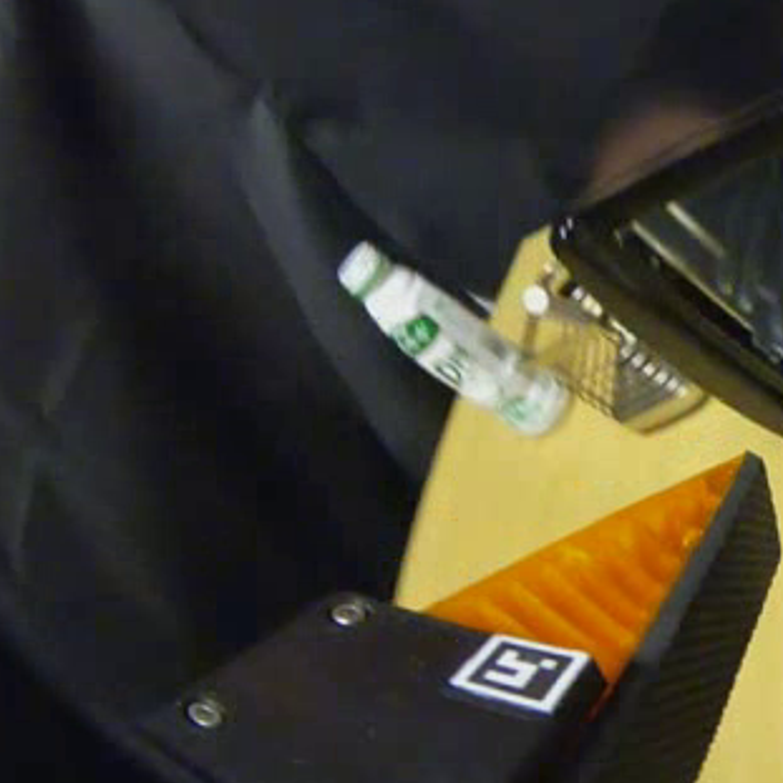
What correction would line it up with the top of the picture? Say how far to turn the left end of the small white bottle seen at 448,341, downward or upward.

Turn it down by 38 deg

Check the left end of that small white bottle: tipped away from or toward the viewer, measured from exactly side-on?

Toward

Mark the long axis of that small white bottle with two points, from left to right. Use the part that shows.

347,254 and 557,421

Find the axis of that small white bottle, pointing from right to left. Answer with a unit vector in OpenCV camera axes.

x=-0.77, y=-0.61, z=-0.18

